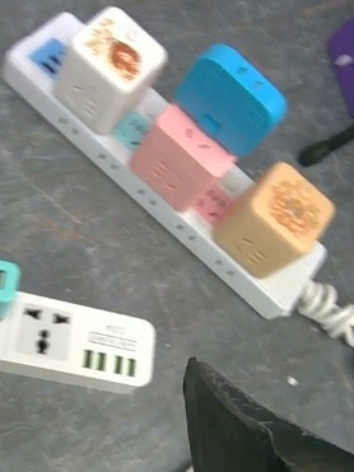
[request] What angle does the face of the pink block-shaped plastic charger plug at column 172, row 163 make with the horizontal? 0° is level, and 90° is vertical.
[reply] 88°
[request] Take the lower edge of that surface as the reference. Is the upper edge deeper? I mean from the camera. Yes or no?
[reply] no
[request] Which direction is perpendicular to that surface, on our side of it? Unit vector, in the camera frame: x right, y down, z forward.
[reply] [-0.53, 0.63, -0.57]
